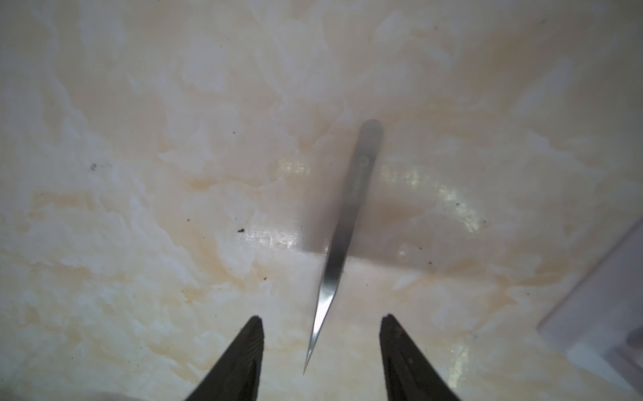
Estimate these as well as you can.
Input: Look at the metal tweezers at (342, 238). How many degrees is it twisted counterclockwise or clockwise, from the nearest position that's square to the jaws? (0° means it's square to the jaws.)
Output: 13° CW.
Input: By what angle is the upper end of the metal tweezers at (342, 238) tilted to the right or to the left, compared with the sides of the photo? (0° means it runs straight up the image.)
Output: 16° right.
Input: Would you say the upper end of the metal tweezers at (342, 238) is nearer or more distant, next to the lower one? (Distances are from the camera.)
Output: Nearer.
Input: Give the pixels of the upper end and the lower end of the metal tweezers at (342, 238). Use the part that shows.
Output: (375, 119) and (304, 372)
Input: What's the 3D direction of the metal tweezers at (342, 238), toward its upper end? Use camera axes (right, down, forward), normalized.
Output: x=0.23, y=-0.92, z=-0.32
